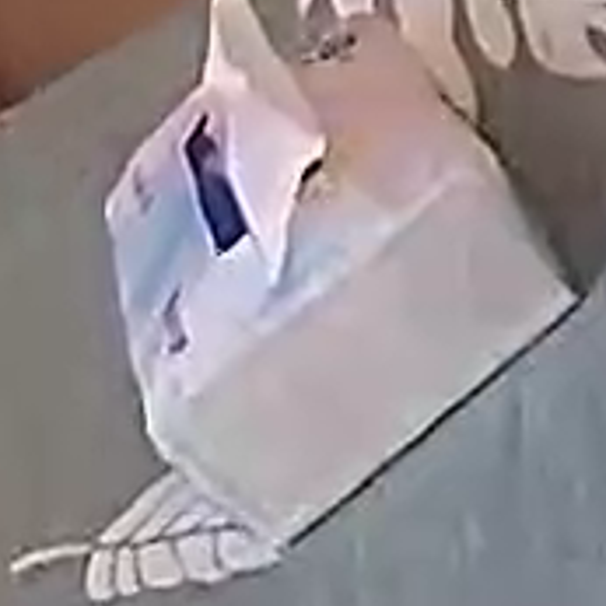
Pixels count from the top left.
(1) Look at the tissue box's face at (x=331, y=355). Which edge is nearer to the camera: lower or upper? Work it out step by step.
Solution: Normal (right, down, forward): x=0.10, y=0.34, z=-0.94
Result: the upper edge
